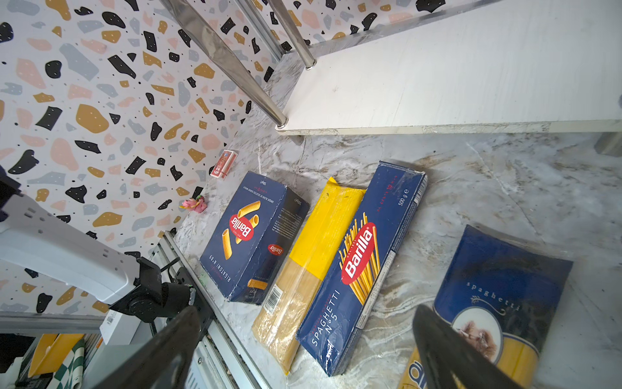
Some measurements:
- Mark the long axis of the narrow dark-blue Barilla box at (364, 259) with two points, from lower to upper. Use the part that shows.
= (317, 365) and (406, 165)
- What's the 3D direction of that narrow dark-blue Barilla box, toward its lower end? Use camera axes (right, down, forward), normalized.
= (-0.47, 0.87, -0.17)
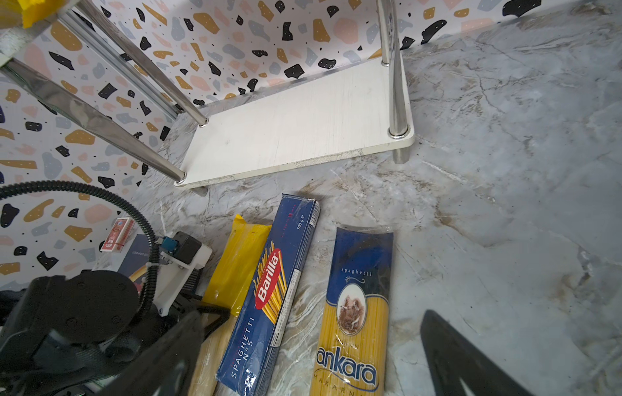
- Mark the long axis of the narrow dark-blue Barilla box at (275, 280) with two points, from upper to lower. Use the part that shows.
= (302, 195) and (240, 395)
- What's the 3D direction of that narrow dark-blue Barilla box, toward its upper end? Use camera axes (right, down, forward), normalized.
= (0.28, -0.88, 0.38)
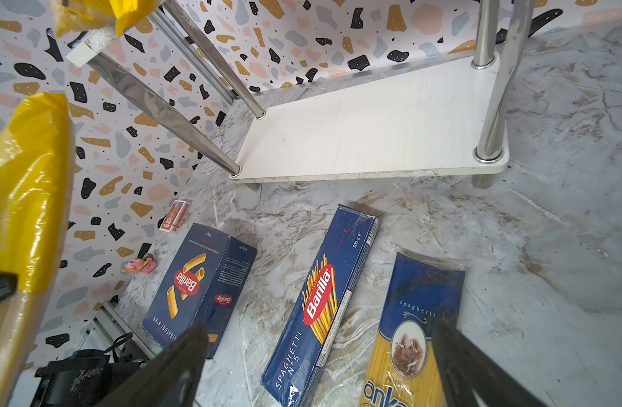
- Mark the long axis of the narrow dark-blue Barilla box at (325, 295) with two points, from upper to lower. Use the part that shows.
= (361, 210) and (280, 404)
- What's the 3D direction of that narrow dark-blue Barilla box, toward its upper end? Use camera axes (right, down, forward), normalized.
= (0.45, -0.86, 0.24)
